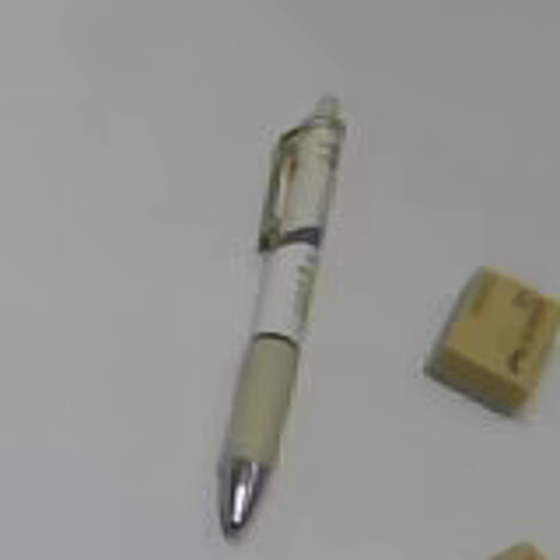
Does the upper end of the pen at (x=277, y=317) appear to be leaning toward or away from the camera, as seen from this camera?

Away from the camera.

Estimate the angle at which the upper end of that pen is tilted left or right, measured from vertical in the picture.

Right by 11°.

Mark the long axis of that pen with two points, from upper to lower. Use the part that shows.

(x=320, y=95) and (x=234, y=538)

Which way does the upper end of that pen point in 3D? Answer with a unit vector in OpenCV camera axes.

[0.13, -0.72, 0.68]

